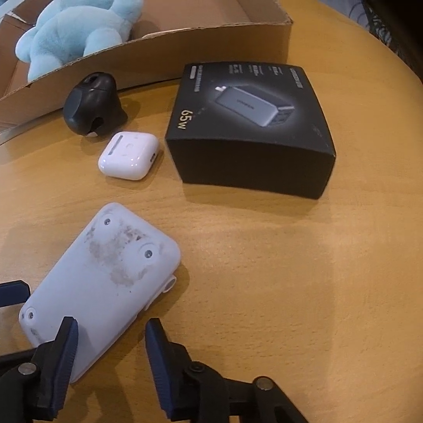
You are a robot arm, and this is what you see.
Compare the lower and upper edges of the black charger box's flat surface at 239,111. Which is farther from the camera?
the upper edge
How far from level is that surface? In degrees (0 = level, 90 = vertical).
1°
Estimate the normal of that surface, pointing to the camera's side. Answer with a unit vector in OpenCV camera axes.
[-0.09, -0.49, -0.87]
